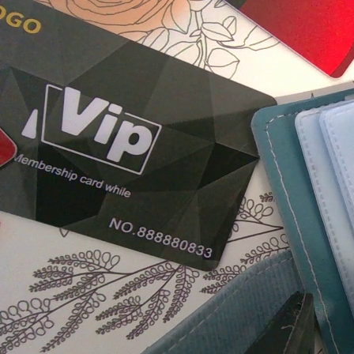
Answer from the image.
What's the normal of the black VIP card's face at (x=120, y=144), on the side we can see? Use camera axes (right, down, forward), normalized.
x=-0.20, y=-0.13, z=-0.97
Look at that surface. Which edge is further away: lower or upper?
Upper.
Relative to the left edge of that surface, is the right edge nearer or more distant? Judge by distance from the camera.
Nearer.
